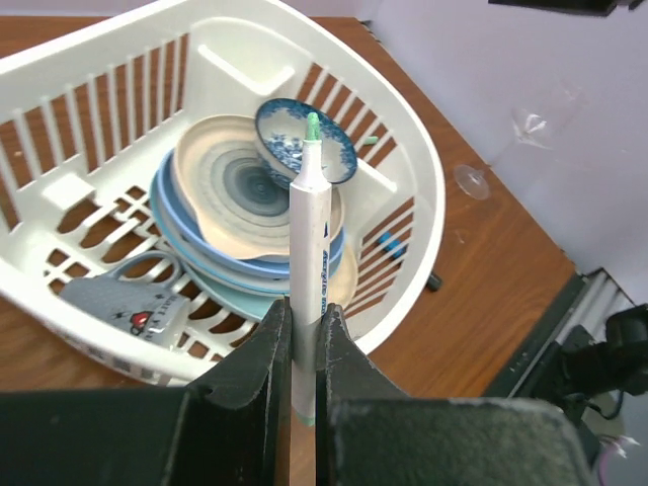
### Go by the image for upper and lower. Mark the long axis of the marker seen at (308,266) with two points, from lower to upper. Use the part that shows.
(302,424) and (315,112)

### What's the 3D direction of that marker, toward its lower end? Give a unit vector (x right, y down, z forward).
x=-0.05, y=0.94, z=0.33

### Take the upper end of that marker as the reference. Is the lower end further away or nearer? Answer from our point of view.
further away

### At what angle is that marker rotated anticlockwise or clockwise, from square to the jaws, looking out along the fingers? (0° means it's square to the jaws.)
3° clockwise

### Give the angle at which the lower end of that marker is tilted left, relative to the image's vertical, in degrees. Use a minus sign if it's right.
2

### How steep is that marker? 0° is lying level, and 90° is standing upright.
48°

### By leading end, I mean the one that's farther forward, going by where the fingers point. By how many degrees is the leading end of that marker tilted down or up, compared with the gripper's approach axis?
61° up

